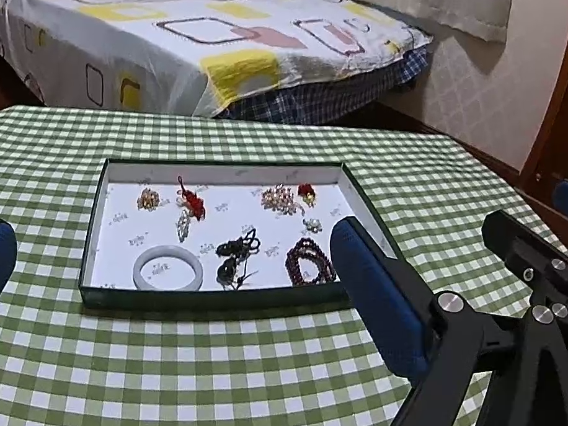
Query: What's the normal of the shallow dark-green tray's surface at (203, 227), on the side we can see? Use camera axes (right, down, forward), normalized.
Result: (0.21, -0.75, -0.63)
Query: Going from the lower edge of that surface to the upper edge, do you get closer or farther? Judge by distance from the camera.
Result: Farther
